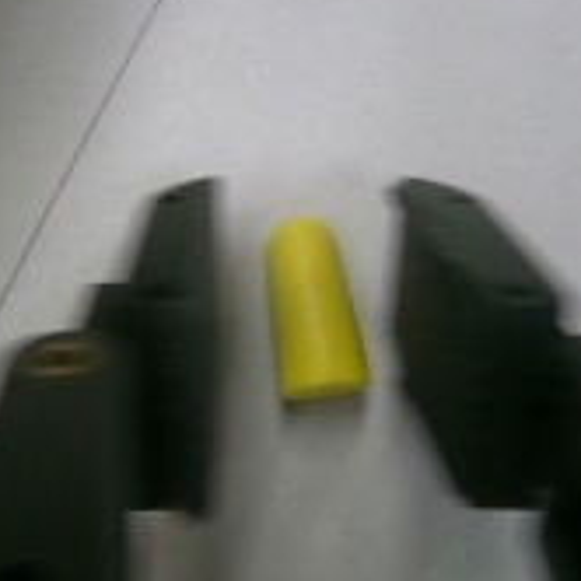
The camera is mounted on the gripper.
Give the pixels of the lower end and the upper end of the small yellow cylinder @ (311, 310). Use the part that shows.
(328, 401) and (294, 219)
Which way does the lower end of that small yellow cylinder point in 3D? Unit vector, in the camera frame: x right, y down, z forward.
(0.16, 0.90, -0.40)
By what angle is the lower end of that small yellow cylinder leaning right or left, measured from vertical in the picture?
11 degrees right
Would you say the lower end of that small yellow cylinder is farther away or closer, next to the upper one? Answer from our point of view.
closer
